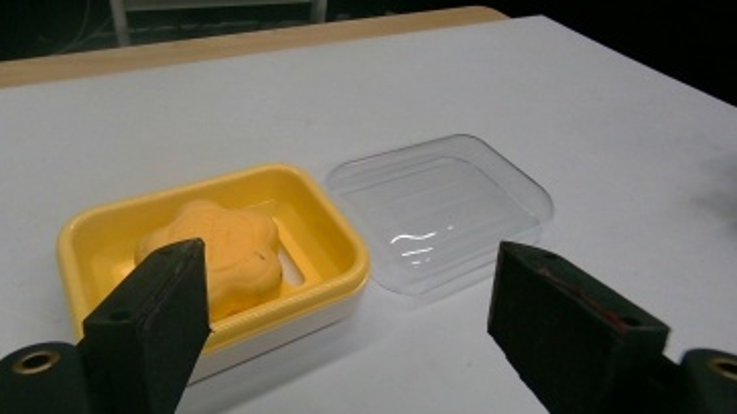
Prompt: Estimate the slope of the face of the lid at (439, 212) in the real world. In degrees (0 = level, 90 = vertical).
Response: 0°.

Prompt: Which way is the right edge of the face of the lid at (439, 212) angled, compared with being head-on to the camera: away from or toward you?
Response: Away.

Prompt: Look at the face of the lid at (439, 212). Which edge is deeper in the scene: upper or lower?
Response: Upper.

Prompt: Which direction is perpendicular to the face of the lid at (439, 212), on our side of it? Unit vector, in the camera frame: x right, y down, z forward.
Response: x=0.19, y=-0.73, z=-0.65

